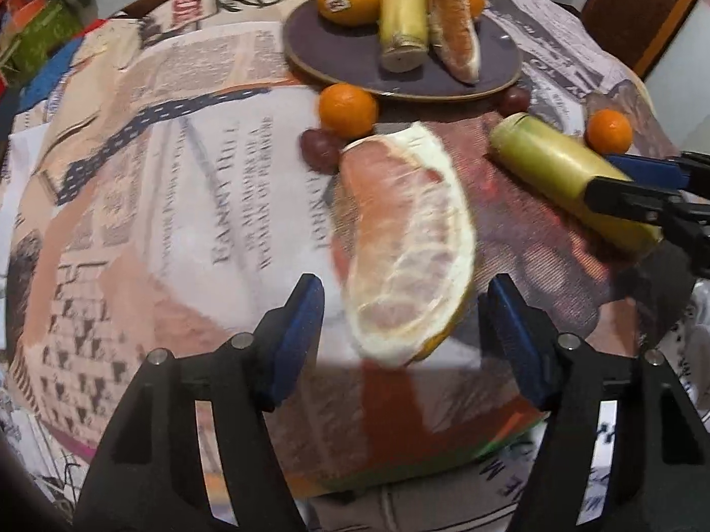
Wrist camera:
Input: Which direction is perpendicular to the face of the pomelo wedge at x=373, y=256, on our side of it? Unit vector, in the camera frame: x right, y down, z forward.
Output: (-0.33, -0.40, -0.85)
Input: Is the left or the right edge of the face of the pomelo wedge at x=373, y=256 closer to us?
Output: Right.
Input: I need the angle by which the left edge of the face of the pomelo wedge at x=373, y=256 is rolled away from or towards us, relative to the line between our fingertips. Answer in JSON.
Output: {"direction": "away", "degrees": 12}
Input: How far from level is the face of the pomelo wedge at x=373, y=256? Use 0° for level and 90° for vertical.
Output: 22°.
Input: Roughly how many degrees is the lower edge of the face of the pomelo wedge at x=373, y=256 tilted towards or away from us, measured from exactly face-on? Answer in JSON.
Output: {"direction": "towards", "degrees": 26}
